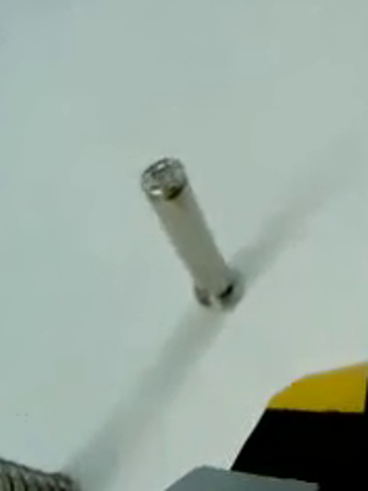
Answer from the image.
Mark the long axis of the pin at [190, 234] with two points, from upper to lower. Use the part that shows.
[156, 161] and [228, 306]
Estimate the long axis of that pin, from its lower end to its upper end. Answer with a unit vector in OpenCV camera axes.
[-0.30, -0.54, -0.78]
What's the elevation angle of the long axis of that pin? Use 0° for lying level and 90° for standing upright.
89°
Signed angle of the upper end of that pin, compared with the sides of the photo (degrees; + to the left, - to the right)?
26
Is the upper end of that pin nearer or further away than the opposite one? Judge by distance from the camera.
Nearer
